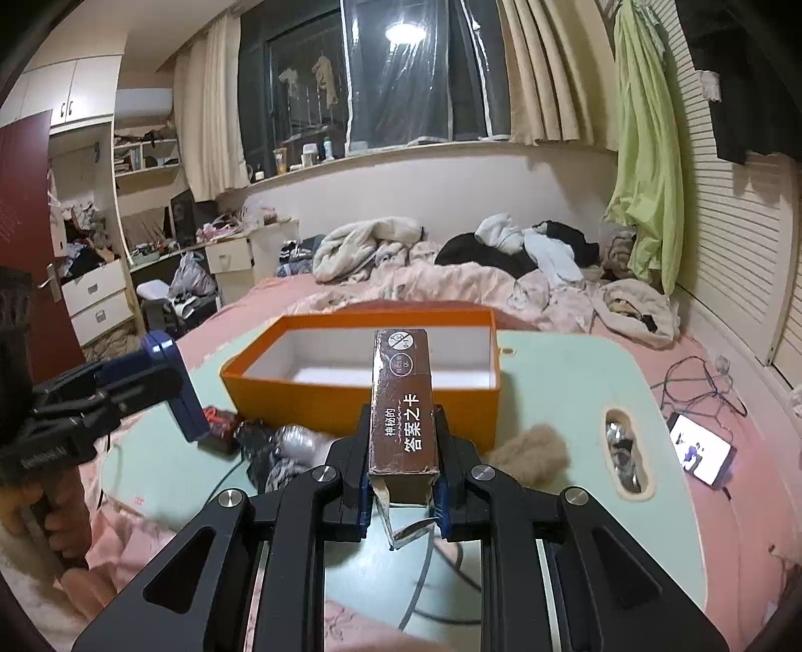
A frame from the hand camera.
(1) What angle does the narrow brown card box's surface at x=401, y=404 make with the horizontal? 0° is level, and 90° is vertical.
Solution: 29°
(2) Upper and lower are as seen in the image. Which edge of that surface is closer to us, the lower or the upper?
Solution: the lower edge
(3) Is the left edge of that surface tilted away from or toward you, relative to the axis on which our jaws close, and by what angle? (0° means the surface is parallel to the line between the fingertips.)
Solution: 1° toward me
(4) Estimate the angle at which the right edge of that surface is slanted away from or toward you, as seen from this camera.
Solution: 2° away from me
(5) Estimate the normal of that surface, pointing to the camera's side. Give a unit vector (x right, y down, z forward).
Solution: (0.02, -0.61, -0.79)
